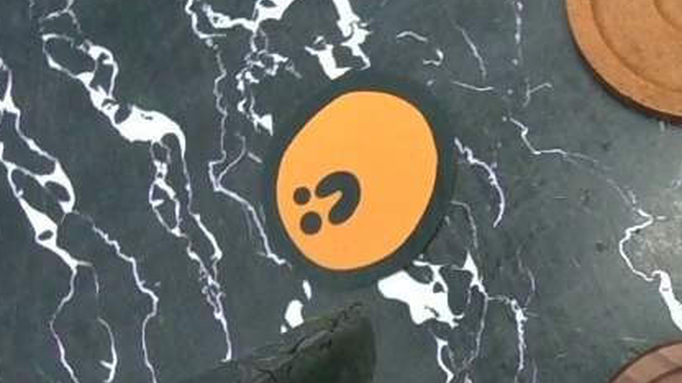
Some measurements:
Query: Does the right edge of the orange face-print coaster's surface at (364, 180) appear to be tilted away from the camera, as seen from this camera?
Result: no
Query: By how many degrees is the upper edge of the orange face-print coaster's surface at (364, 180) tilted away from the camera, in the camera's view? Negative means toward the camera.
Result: 11
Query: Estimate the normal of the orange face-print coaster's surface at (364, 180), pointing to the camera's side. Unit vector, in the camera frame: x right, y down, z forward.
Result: [-0.43, -0.16, -0.89]
